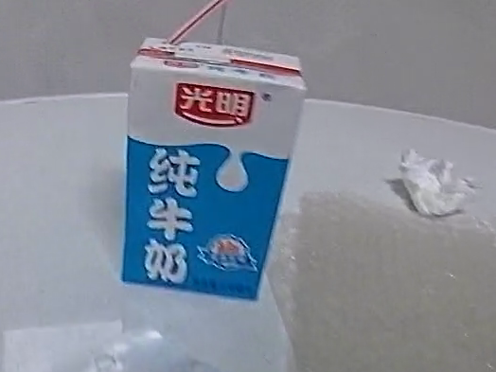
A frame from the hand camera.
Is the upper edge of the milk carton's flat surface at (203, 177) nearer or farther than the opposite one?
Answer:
Nearer.
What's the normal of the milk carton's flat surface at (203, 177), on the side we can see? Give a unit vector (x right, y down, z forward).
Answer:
(-0.01, 0.50, -0.87)
